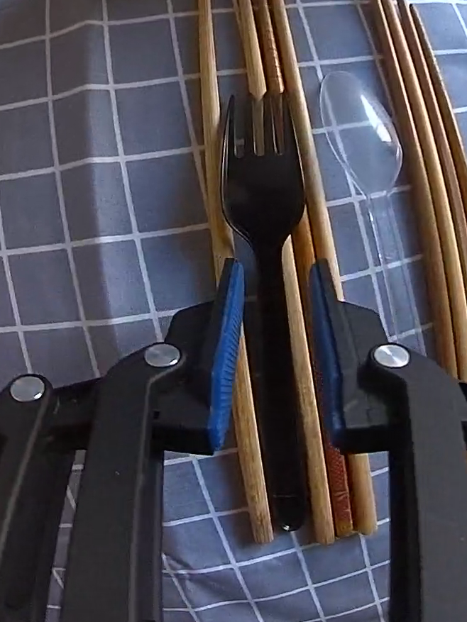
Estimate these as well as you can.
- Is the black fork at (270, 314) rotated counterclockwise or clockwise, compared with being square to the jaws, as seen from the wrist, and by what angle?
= counterclockwise by 4°
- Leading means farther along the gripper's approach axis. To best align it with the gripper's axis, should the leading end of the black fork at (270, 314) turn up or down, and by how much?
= turn it down by 68°
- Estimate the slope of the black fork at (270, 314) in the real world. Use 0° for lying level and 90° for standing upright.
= 5°
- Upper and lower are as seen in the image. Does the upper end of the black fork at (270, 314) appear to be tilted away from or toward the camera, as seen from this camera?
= toward
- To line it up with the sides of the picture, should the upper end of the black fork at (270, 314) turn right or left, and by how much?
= turn it right by 3°
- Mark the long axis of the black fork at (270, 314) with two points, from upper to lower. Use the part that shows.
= (257, 93) and (284, 530)
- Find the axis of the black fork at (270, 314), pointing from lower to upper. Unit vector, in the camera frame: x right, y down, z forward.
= (-0.06, -0.98, -0.20)
